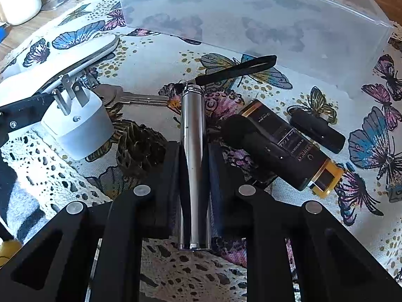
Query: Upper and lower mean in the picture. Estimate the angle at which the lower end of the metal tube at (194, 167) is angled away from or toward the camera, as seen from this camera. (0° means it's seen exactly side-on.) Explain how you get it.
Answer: Ends: lower (197, 250); upper (191, 83)
Axis, upper to lower (right, down, forward): (0.05, 0.87, -0.50)
Result: 30 deg toward
